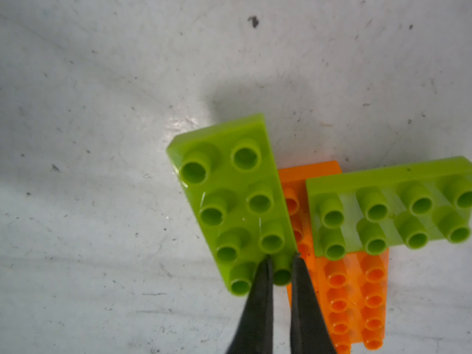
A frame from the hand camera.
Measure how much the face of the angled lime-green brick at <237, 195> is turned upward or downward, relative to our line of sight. 33° downward
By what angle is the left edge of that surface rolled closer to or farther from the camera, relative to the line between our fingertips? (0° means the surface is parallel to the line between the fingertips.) 7° closer to the camera
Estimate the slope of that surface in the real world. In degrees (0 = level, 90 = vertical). 5°
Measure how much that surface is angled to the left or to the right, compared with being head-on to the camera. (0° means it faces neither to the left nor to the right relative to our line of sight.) 4° to the left
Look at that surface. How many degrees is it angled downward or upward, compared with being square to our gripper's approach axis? 6° upward
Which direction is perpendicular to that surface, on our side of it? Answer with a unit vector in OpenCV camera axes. x=-0.06, y=0.49, z=-0.87
